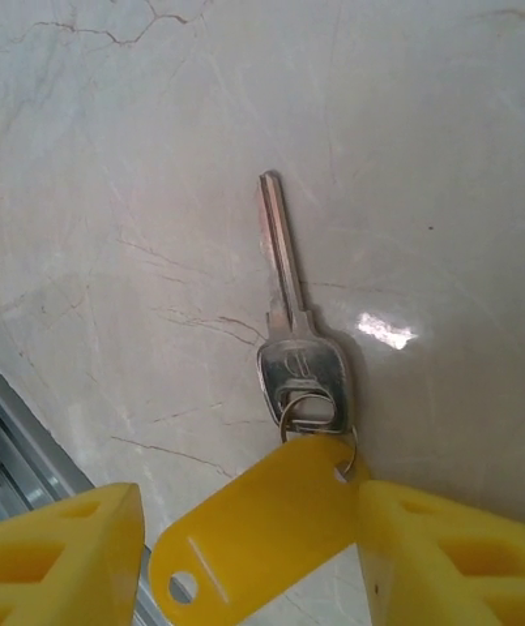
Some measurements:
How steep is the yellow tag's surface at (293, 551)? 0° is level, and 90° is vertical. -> 55°
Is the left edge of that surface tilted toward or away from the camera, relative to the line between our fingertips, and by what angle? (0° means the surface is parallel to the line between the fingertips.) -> Toward by 2°
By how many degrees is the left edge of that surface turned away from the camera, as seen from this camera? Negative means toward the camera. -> -6
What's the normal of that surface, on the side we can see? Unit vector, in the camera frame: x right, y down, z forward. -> [0.05, -0.34, -0.94]
